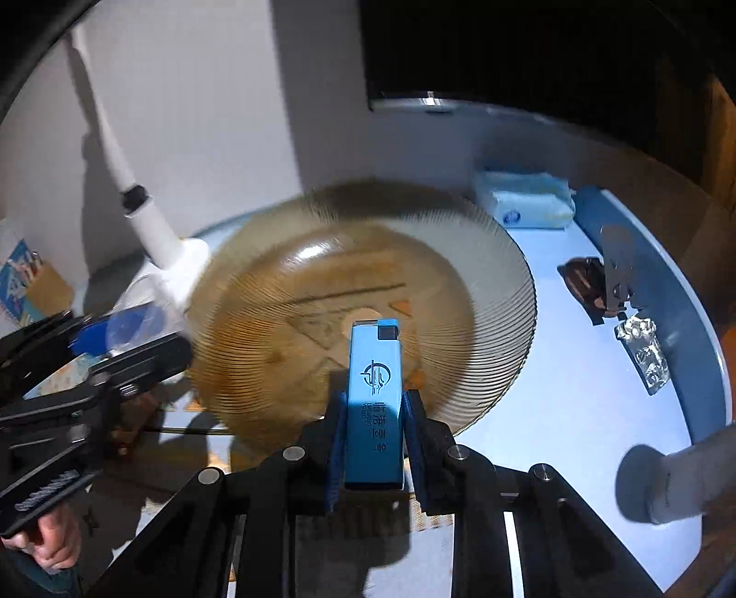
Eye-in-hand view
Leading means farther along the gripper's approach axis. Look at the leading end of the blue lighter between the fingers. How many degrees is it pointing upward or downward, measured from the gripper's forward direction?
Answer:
39° up
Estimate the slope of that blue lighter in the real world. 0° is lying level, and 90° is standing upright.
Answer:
2°
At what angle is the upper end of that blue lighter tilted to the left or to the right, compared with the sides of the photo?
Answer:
1° left
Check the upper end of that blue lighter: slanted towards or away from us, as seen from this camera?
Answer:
away
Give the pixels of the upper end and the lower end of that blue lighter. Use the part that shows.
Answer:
(374, 318) and (375, 490)
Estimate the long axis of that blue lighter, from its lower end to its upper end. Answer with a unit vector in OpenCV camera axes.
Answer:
[0.00, -0.75, 0.67]
